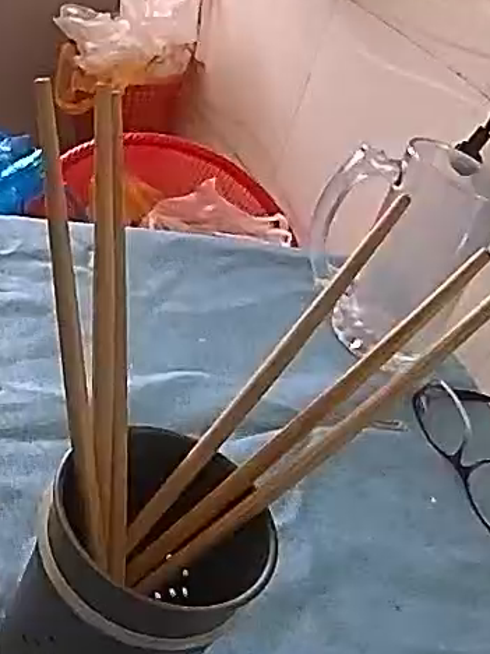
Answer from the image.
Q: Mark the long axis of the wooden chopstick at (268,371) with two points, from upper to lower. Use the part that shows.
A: (406,194) and (123,544)
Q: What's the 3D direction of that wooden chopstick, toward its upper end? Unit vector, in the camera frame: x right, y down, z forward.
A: [0.63, -0.77, 0.02]
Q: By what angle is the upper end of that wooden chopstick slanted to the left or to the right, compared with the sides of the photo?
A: To the right by 39 degrees
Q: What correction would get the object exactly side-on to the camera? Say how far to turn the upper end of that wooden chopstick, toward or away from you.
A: 0 degrees
